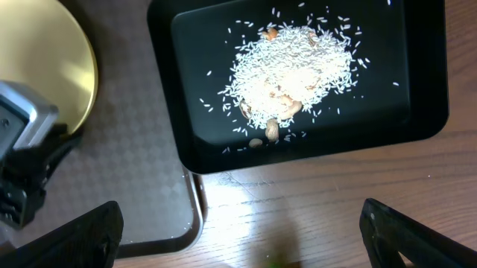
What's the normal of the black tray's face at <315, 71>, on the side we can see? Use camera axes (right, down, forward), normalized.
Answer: [-0.06, 0.19, -0.98]
